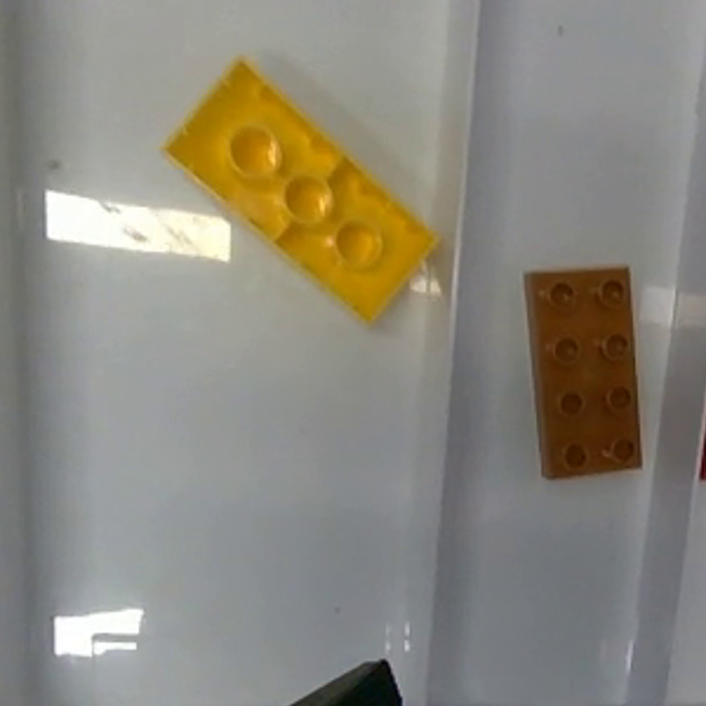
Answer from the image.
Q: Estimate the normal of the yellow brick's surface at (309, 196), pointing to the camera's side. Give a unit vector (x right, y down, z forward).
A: (0.04, 0.00, -1.00)
